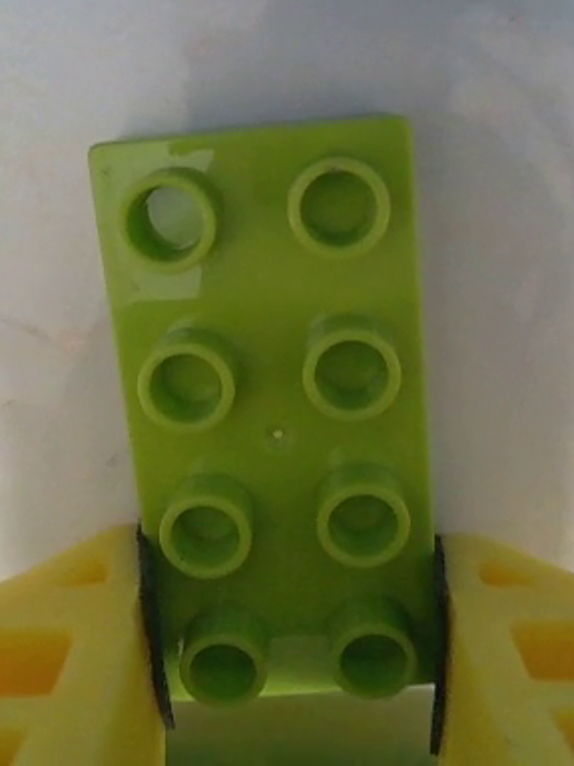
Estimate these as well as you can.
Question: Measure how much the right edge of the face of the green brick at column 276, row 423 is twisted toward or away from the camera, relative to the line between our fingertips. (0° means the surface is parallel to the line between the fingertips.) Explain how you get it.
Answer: Normal (right, down, forward): [-0.05, 0.34, -0.94]
Line between the fingertips: [1.00, -0.01, -0.02]
Result: toward by 2°

